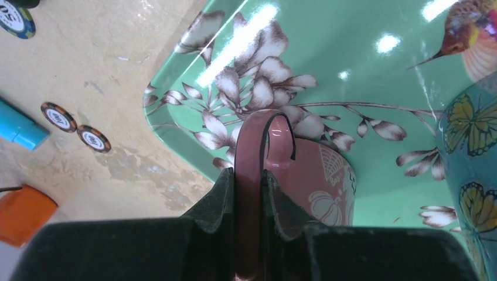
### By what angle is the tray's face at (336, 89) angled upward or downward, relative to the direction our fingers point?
2° up

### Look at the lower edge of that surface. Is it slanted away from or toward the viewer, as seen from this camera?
Away

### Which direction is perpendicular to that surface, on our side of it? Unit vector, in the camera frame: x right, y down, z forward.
(-0.30, 0.67, -0.68)

